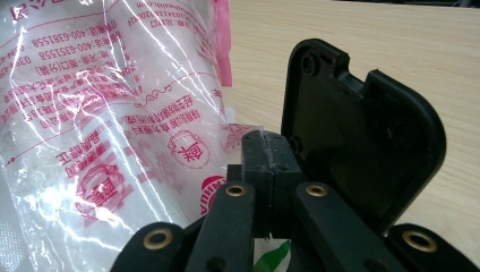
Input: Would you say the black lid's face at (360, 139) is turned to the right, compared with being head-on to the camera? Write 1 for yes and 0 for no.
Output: 0
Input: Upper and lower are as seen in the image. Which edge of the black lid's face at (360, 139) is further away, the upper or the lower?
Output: The lower edge
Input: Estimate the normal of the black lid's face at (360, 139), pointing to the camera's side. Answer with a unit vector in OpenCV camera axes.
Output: [-0.92, 0.30, -0.25]
